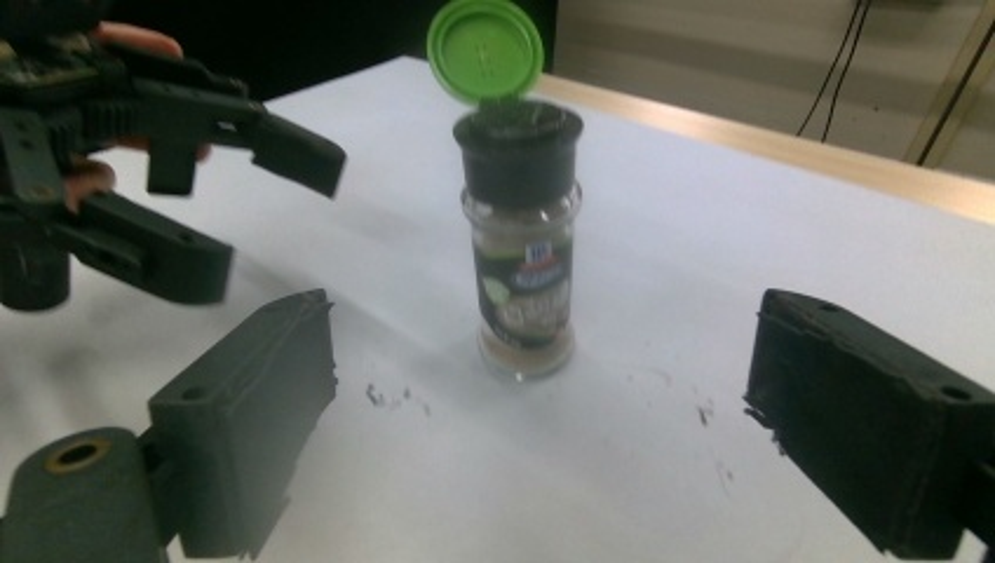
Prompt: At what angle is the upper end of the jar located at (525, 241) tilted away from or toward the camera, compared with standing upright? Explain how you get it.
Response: Ends: upper (520, 99); lower (530, 378)
Axis, lower to upper (right, down, forward): (-0.06, -0.80, -0.59)
Up: (-0.04, -0.77, -0.64)
Result: 3 degrees away from the camera

